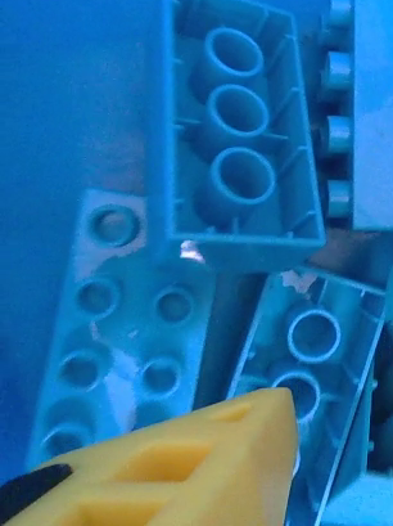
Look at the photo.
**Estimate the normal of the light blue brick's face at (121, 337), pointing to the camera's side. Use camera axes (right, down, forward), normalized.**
[-0.08, 0.06, -1.00]

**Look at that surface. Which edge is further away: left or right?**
The left edge.

